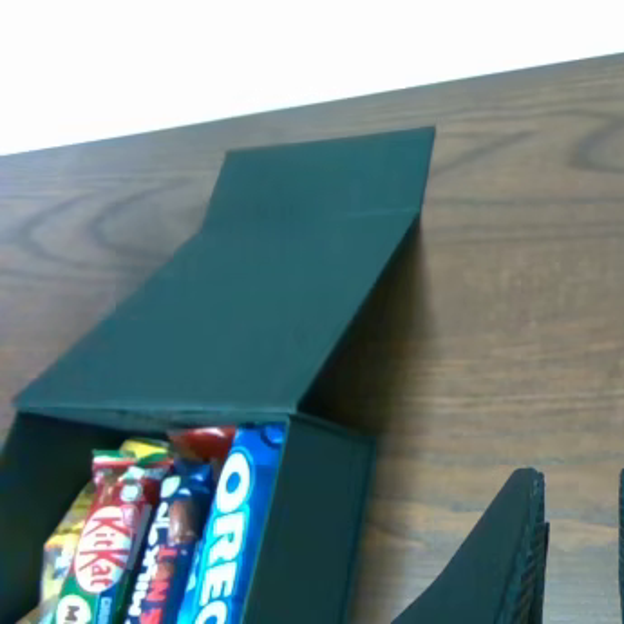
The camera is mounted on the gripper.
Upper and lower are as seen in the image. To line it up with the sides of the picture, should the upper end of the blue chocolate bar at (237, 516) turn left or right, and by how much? Turn it 13° left.
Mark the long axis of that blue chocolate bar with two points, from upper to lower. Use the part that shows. (258, 422) and (213, 623)
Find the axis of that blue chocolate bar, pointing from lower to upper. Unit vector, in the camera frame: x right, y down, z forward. (0.17, -0.90, 0.41)
